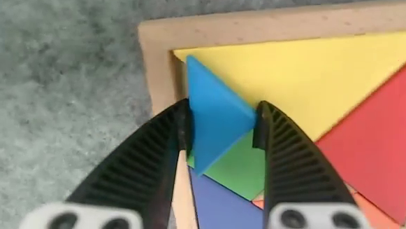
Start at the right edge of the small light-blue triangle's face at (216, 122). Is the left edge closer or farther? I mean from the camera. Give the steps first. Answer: Normal (right, down, forward): x=-0.17, y=0.48, z=-0.86
Result: farther
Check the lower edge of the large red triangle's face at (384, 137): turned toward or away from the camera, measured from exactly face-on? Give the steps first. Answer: Normal (right, down, forward): x=-0.05, y=0.54, z=-0.84
Result: away from the camera
